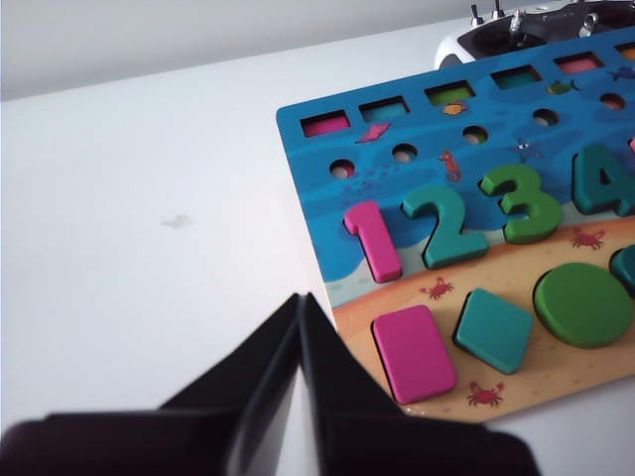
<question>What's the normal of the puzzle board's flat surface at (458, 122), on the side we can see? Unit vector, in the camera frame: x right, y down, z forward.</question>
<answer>(-0.07, -0.51, -0.86)</answer>
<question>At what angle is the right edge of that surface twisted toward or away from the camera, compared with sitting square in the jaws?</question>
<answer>1° away</answer>
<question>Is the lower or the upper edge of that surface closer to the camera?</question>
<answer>lower</answer>
